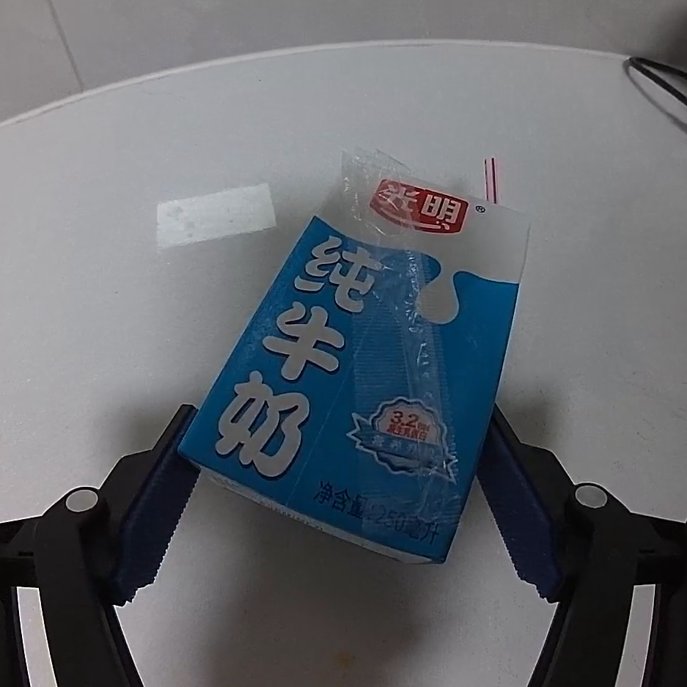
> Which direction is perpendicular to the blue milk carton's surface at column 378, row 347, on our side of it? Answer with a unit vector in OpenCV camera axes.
x=0.10, y=-0.42, z=-0.90
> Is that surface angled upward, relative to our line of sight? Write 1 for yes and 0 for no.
1
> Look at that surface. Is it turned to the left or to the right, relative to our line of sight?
to the right
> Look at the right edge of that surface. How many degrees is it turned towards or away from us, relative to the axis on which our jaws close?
4° away from us
